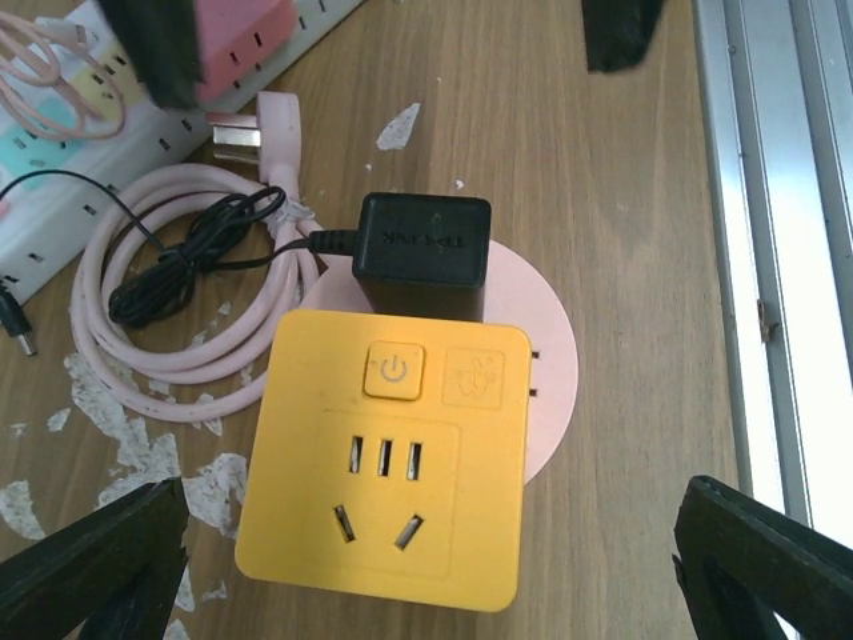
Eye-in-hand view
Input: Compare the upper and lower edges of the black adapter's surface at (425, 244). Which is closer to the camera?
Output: the lower edge
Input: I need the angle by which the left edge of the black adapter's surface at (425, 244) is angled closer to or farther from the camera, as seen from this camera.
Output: farther from the camera by 5 degrees
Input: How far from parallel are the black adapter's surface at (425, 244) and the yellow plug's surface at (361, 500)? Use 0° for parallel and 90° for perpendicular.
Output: 0 degrees
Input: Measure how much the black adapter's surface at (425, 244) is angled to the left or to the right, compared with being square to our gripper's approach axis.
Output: to the left by 5 degrees
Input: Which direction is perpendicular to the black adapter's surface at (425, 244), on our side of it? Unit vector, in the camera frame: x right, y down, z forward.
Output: x=-0.08, y=-0.28, z=-0.96
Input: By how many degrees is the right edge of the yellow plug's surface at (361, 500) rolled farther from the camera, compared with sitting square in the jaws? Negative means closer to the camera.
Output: -4
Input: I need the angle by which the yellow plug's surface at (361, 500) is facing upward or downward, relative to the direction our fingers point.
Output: upward by 41 degrees
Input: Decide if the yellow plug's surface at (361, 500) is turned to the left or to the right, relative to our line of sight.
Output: to the left
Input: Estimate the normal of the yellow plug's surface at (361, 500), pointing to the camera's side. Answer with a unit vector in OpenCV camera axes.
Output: x=-0.07, y=-0.28, z=-0.96
